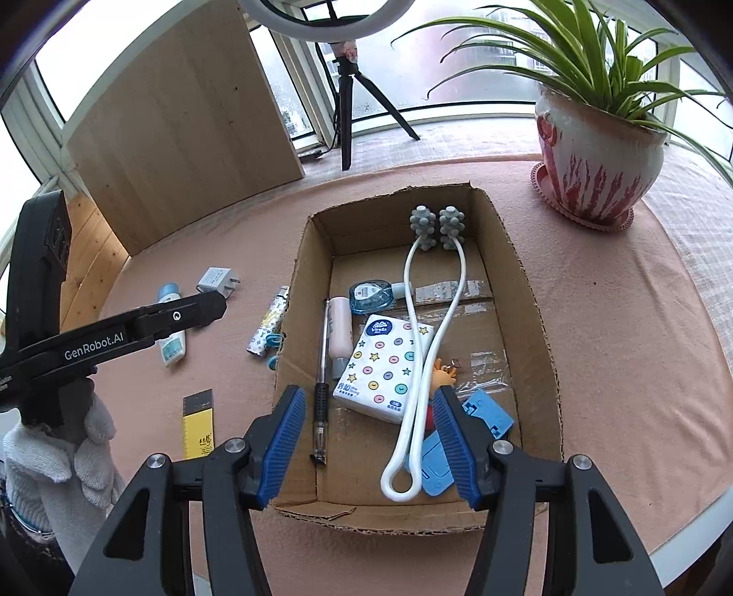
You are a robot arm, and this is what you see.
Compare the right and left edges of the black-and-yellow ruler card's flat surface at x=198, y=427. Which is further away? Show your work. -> Normal (right, down, forward): (-0.26, -0.58, -0.77)
Result: Left.
